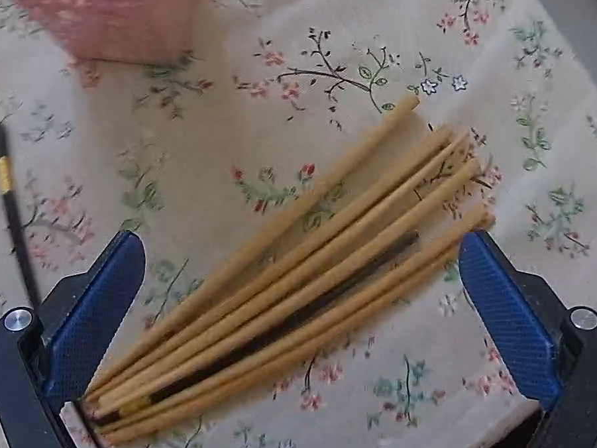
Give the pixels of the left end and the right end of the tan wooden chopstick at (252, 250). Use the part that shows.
(84, 392) and (416, 95)
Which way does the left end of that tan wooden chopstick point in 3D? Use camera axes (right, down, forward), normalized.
[-0.73, 0.68, -0.05]
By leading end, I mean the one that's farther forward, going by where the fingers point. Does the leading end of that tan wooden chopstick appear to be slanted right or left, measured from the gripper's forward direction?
Right.
